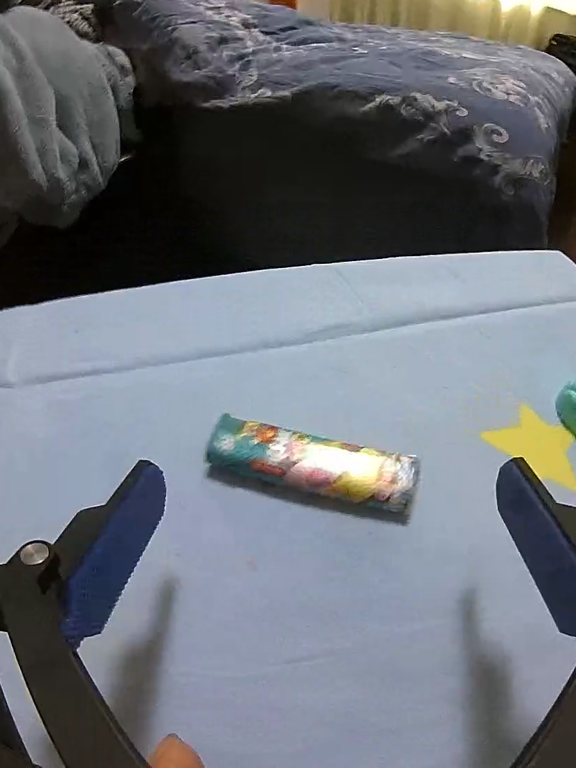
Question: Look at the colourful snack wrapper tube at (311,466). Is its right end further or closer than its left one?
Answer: Closer.

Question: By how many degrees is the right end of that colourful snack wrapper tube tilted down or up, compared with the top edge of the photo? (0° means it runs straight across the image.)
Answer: Down by 16 degrees.

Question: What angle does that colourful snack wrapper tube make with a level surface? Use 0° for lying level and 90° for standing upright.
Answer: 0 degrees.

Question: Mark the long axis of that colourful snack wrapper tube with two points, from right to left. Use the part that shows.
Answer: (414,492) and (210,434)

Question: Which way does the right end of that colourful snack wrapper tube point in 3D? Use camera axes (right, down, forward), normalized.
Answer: x=0.94, y=0.24, z=-0.25

